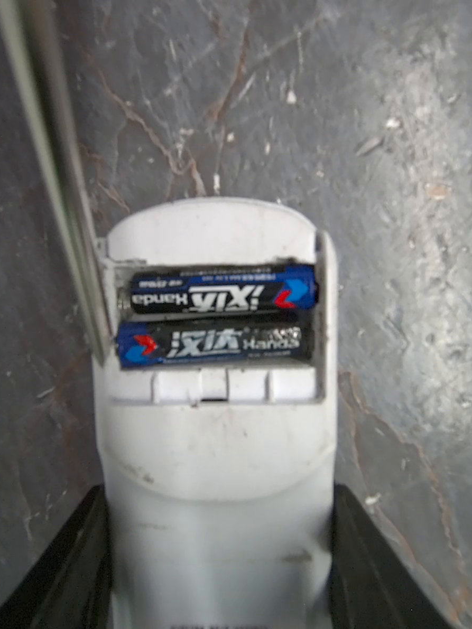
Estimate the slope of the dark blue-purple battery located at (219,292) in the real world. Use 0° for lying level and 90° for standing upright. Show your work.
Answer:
Ends: left (123,296); right (316,287)
Axis, right to left (right, down, forward): x=-1.00, y=0.04, z=0.00
Up: x=-0.03, y=0.13, z=-0.99
Result: 2°
